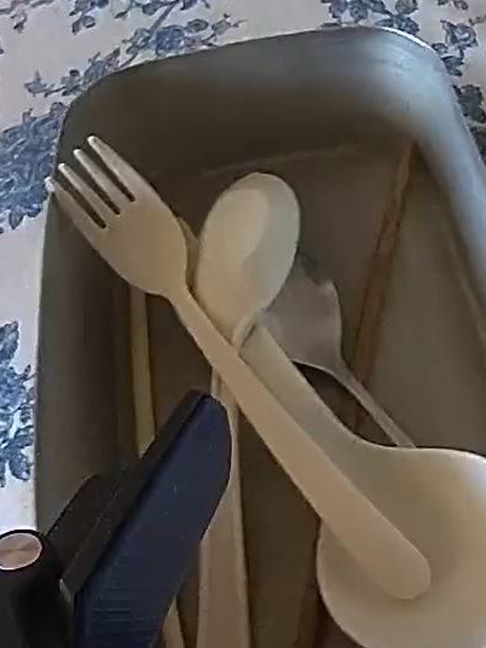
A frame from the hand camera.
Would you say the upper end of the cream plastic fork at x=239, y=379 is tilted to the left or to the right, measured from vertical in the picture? Left
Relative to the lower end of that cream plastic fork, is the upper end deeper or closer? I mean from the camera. Deeper
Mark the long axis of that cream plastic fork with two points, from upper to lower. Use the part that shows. x=78, y=147 and x=423, y=593
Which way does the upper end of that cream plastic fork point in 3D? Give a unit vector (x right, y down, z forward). x=-0.57, y=-0.72, z=0.39
